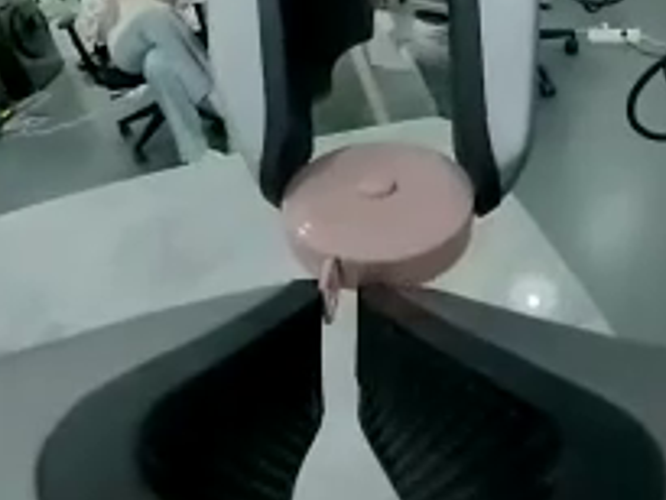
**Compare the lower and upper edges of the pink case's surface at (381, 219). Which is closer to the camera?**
Lower.

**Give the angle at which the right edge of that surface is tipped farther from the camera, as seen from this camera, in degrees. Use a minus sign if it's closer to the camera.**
-7

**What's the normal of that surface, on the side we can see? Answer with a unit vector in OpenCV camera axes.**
(-0.16, -0.58, -0.80)

